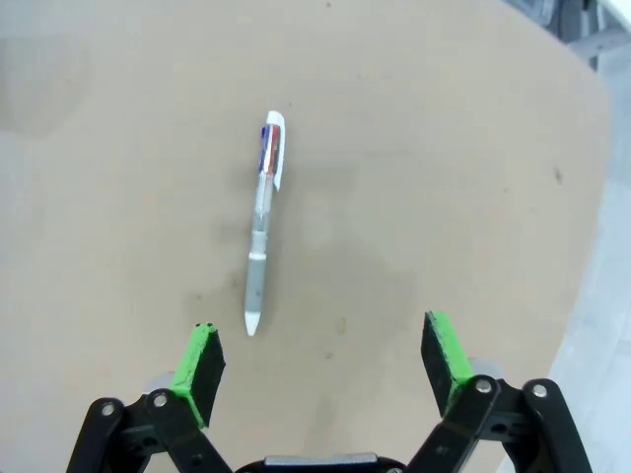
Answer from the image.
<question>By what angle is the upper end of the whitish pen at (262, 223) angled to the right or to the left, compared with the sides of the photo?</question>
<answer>To the right by 7 degrees</answer>
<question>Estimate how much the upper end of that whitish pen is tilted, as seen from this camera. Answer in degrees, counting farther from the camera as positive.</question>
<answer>-2</answer>
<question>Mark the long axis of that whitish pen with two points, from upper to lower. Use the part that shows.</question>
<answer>(278, 111) and (249, 335)</answer>
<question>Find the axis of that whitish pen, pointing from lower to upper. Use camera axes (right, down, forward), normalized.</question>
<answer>(0.13, -0.99, -0.06)</answer>
